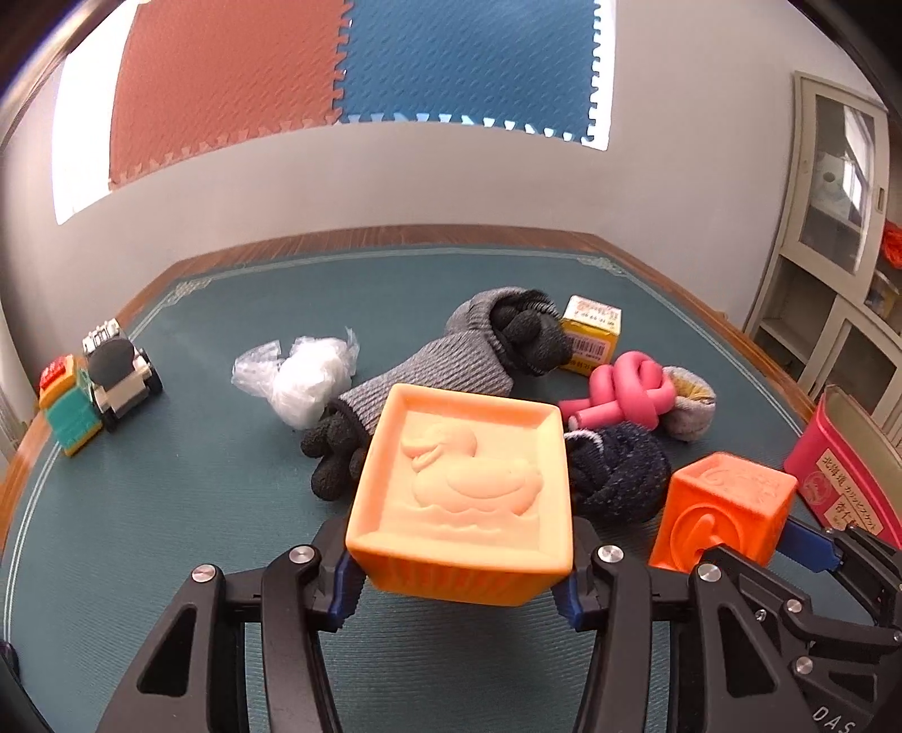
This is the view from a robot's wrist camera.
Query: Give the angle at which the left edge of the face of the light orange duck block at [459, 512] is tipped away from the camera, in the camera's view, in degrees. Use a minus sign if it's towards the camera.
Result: -5
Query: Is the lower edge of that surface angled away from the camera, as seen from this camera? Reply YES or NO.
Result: NO
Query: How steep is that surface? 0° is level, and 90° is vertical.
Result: 8 deg.
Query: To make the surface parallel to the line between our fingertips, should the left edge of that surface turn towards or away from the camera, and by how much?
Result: Turn it 3 deg away from the camera.
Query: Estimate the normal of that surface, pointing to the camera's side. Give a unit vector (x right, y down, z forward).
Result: [0.06, -0.72, -0.69]
